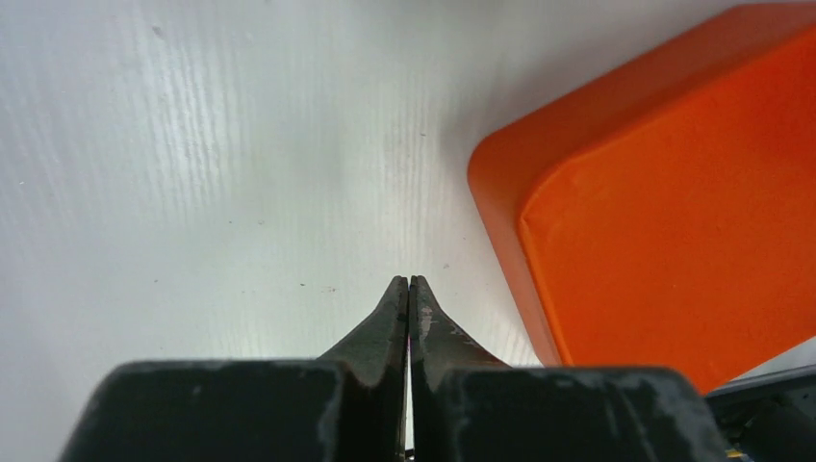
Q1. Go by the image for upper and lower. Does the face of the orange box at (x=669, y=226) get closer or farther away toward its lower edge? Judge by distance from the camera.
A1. farther away

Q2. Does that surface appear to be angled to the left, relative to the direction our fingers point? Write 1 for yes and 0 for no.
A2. 0

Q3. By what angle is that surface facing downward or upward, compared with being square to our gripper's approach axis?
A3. upward by 26 deg

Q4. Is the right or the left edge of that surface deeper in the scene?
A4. the right edge

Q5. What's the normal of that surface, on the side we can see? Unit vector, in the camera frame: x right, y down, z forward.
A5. (0.22, 0.40, -0.89)

